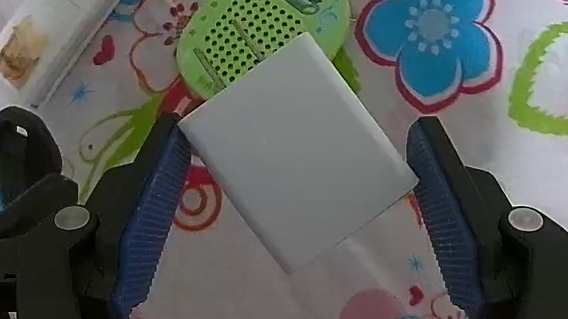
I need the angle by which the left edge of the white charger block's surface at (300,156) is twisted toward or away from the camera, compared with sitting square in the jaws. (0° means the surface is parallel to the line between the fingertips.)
5 degrees away.
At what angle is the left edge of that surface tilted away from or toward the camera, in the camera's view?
4 degrees away.
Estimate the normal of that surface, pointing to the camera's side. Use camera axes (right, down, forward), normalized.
(-0.11, 0.05, -0.99)
